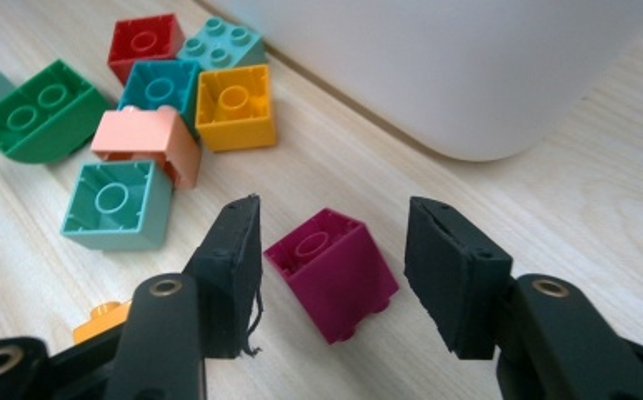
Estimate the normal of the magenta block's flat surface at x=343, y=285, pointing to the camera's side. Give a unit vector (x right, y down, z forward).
(0.36, 0.20, -0.91)
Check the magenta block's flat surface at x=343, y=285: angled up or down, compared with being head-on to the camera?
Down.
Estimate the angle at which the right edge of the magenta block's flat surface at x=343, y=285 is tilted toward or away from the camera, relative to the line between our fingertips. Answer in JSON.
{"direction": "away", "degrees": 18}
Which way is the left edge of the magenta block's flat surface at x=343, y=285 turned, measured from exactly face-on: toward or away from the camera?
Toward.
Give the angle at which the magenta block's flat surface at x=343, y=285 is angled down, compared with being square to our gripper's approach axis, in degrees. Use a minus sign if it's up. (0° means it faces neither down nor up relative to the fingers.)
-6
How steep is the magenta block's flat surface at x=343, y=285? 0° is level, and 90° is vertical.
44°.
